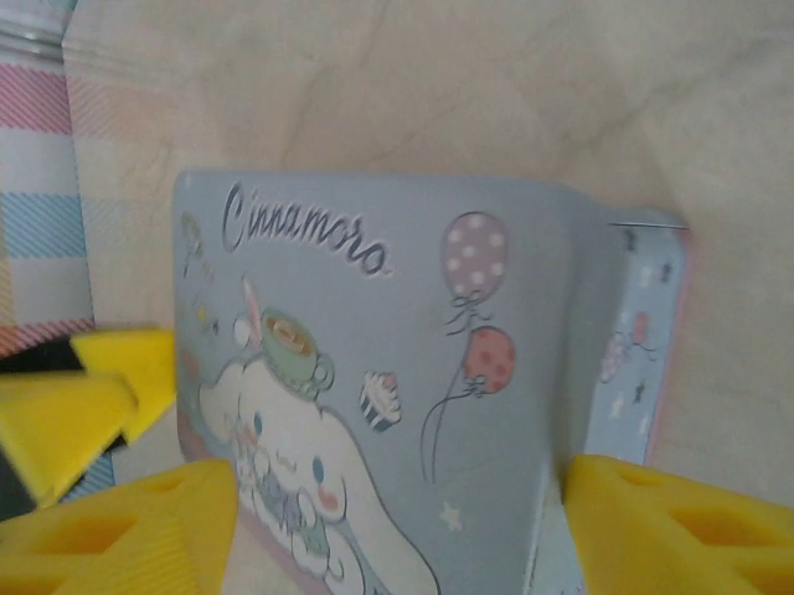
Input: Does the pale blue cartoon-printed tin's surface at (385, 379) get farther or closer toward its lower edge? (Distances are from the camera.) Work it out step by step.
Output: Normal (right, down, forward): (-0.69, 0.10, -0.71)
Result: Farther
